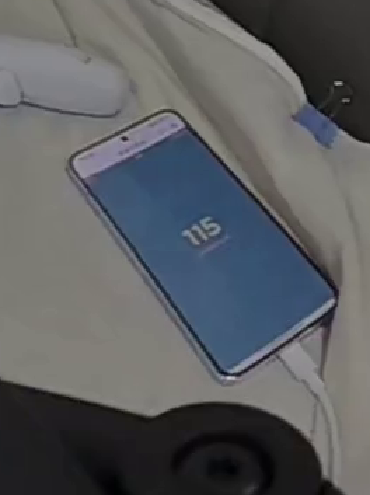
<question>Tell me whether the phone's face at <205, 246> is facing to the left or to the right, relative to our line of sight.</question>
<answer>Right</answer>
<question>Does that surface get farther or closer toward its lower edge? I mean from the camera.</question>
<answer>Closer</answer>
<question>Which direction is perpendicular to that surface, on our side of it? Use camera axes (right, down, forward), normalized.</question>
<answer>[0.16, -0.55, -0.82]</answer>
